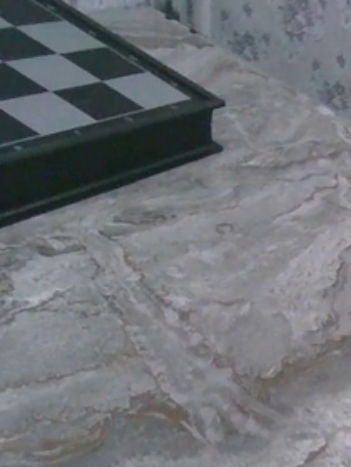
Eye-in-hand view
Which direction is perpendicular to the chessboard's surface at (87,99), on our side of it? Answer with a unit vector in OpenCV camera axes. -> (0.04, -0.80, -0.60)
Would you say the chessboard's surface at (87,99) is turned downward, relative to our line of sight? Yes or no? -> no
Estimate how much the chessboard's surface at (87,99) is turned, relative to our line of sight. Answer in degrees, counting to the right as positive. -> 2
